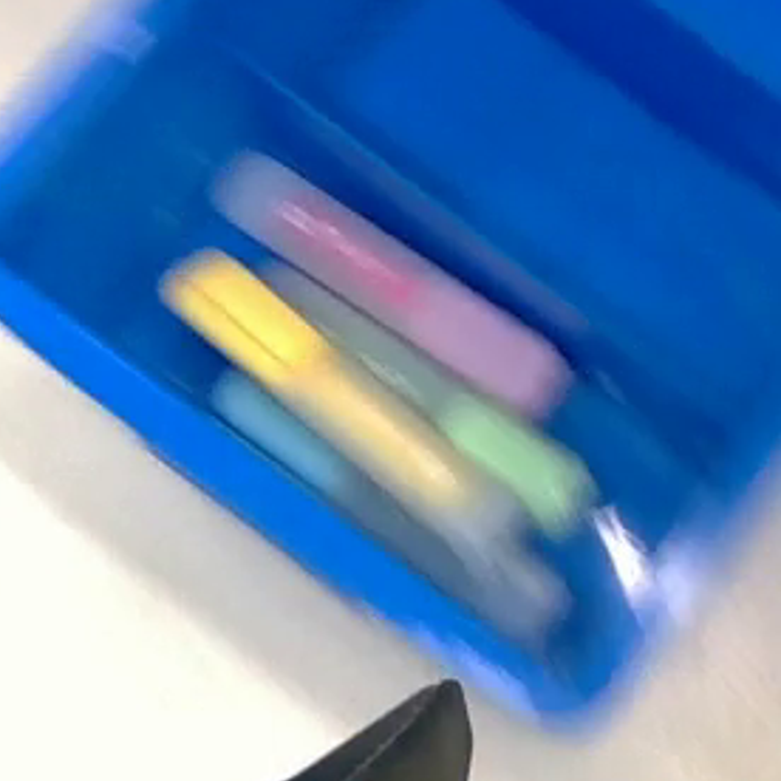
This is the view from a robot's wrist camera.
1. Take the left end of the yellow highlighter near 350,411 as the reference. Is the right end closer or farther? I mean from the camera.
closer
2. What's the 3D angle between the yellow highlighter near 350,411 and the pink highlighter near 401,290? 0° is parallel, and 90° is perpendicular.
8°
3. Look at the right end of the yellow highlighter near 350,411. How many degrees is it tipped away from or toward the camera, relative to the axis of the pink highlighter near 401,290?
away by 5°
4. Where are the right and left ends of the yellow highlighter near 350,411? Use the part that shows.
507,543 and 175,264
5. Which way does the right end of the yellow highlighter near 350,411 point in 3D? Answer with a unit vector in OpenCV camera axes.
[0.73, 0.62, -0.29]
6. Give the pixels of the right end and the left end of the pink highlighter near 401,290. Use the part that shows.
561,396 and 224,171
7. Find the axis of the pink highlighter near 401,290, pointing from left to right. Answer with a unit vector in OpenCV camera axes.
[0.77, 0.52, -0.38]
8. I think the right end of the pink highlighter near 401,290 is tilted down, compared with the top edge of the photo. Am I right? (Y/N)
Y
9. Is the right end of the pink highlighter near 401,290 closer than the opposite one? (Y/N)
Y
